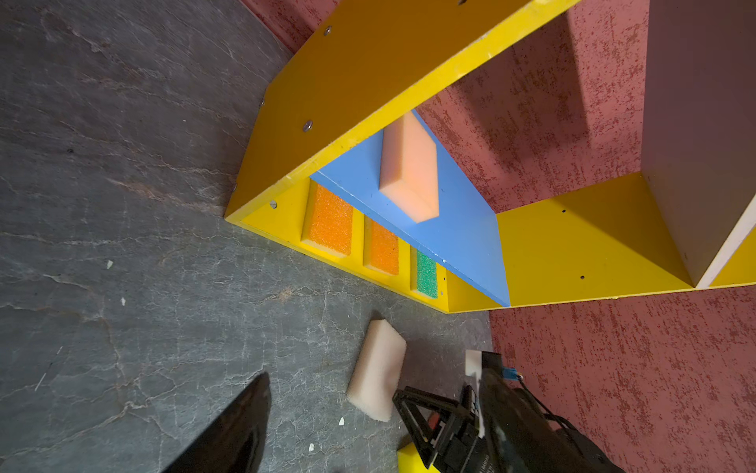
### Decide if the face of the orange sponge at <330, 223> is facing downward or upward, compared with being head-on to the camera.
Up

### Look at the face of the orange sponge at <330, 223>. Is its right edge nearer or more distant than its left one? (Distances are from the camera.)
More distant

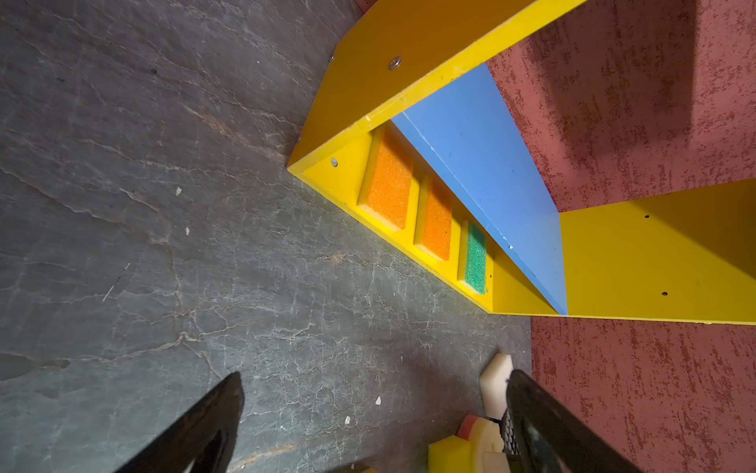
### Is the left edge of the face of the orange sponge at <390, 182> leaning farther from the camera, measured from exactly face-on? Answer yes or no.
No

